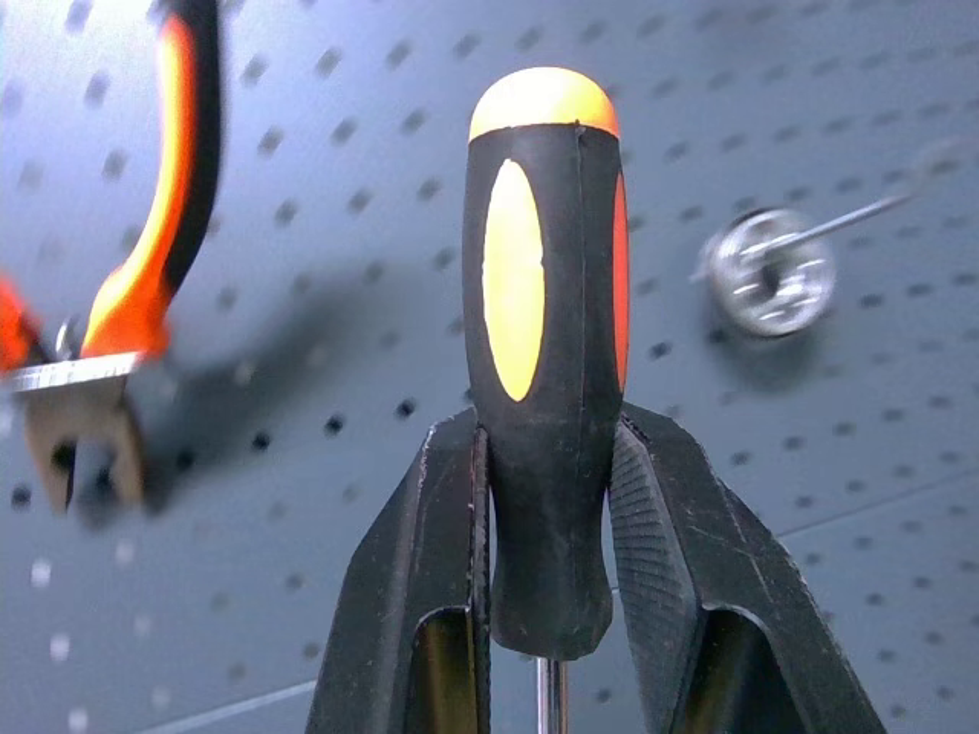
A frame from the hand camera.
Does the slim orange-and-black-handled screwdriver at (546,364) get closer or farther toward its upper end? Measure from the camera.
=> Closer.
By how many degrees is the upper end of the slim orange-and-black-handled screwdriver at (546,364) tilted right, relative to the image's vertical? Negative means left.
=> -2
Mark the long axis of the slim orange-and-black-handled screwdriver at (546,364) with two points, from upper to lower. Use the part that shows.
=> (536,68) and (555,659)
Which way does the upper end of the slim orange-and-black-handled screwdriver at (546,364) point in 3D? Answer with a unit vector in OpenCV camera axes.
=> [-0.04, -0.99, -0.12]
